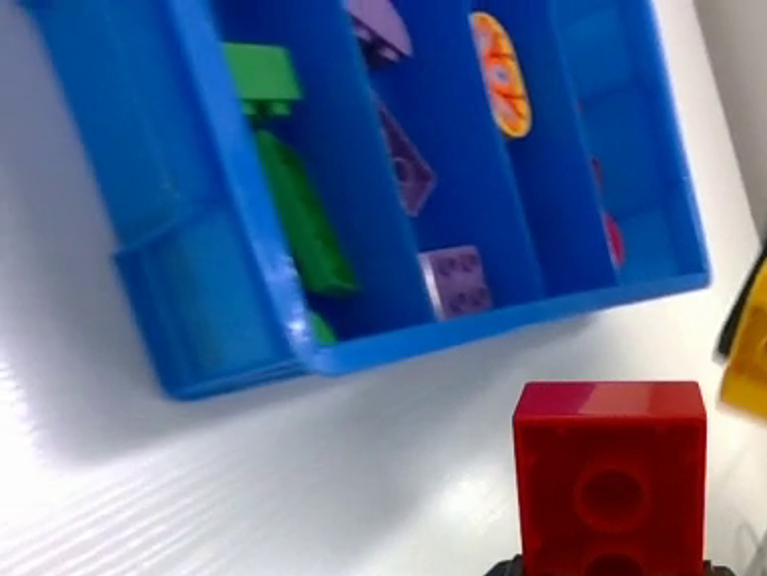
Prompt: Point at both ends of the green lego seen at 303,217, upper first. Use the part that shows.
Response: 267,128 and 336,298

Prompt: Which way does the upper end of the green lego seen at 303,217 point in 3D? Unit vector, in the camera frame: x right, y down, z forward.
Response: [-0.33, -0.92, 0.22]

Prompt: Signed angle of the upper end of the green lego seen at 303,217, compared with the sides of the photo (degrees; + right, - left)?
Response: -22

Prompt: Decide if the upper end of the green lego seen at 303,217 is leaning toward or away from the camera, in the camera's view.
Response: Away.

